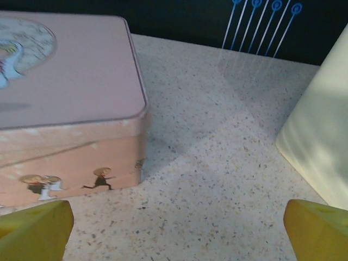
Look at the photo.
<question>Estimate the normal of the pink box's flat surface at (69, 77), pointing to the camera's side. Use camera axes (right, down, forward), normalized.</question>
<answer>(0.12, -0.69, -0.71)</answer>
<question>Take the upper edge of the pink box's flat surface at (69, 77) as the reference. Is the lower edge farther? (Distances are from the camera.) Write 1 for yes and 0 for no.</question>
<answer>0</answer>
